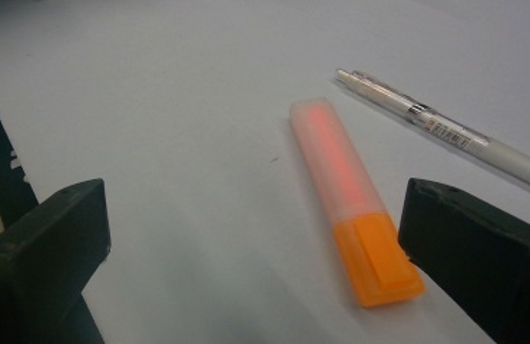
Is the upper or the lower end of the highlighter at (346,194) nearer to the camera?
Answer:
Lower
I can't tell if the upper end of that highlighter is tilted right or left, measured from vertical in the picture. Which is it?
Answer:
Left
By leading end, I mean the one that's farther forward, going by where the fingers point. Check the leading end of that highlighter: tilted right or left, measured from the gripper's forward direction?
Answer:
Left
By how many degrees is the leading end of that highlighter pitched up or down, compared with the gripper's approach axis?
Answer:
Up by 37°
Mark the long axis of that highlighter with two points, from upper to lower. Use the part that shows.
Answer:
(307,98) and (390,304)
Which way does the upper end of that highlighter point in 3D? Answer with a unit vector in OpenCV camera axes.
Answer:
x=-0.20, y=-0.81, z=0.55
